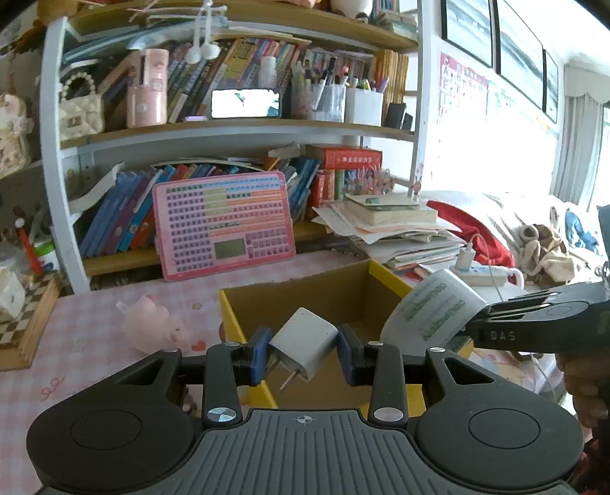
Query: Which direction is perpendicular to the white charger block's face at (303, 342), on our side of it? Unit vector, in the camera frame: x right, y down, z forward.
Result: x=-0.03, y=-0.73, z=-0.68
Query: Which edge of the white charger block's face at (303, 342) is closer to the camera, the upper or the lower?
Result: Lower.
